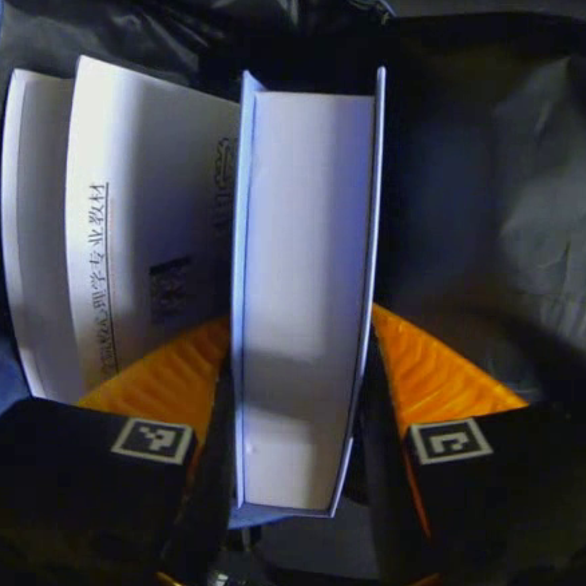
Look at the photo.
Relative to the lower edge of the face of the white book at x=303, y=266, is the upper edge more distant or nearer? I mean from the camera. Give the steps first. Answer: Normal (right, down, forward): x=-0.13, y=0.33, z=-0.94
Result: Nearer.
